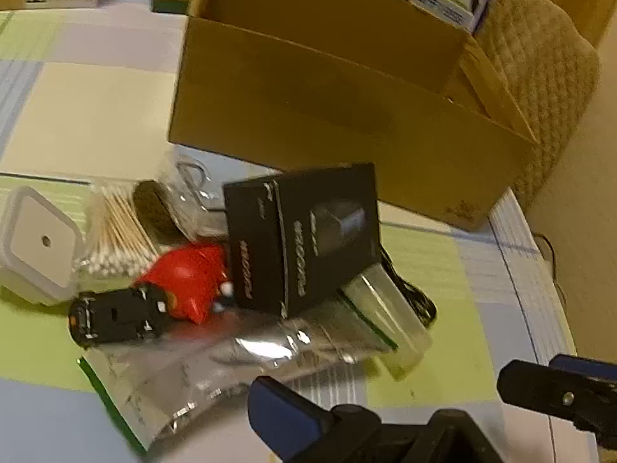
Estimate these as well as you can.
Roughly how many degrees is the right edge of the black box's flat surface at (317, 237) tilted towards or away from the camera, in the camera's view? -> 54 deg away
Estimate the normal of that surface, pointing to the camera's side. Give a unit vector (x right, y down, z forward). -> [0.80, -0.01, -0.60]
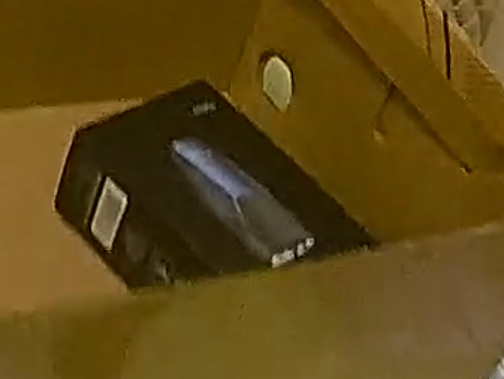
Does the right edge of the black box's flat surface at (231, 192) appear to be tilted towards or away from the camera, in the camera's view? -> away
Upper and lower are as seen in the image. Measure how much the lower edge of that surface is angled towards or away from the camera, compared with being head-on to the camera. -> 48 deg towards
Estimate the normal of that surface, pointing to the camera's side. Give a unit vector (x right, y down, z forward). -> [0.32, -0.71, -0.62]
